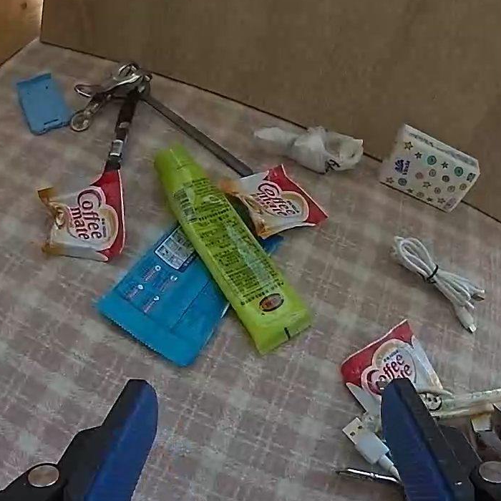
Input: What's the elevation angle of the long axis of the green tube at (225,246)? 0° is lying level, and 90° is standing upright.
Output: 8 degrees.
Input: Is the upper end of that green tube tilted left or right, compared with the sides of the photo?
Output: Left.
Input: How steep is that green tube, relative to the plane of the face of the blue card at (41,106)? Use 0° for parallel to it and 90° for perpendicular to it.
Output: 7 degrees.
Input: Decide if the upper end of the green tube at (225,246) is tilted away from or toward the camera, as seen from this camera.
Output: Away.
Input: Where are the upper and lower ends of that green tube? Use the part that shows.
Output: (159,151) and (292,340)
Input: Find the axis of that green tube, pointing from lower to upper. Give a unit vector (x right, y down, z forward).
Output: x=-0.57, y=-0.79, z=0.24
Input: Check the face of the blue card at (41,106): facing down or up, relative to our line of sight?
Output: Up.
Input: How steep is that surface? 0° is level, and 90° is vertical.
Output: 1 degree.
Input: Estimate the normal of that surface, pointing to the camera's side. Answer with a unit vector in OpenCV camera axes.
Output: x=0.19, y=-0.54, z=-0.82
